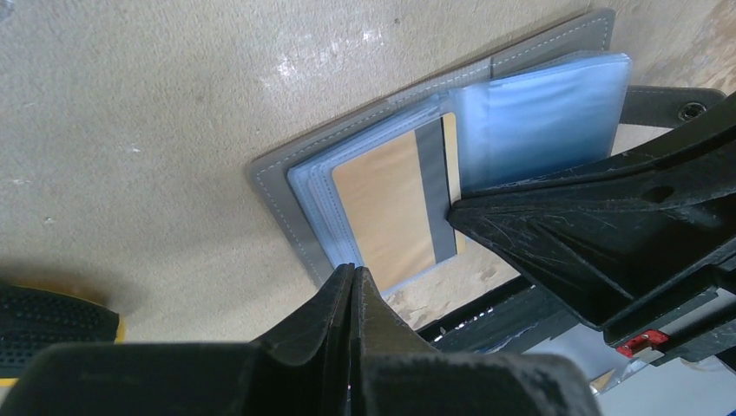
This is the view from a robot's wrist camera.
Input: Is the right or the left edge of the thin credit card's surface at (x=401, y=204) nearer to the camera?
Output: Left.
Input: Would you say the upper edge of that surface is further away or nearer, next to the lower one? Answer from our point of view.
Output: Nearer.
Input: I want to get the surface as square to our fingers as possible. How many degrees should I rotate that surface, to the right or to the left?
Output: Turn it 21° left.
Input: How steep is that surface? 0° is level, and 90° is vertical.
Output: 4°.
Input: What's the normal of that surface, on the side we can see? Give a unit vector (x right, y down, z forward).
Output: x=0.35, y=0.59, z=-0.73
